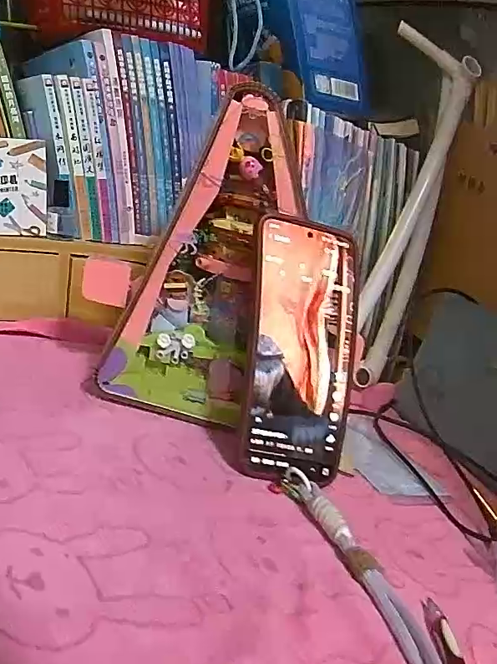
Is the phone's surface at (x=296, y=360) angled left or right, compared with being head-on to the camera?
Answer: right
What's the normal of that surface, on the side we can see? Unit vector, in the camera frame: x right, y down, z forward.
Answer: [0.30, -0.01, -0.95]
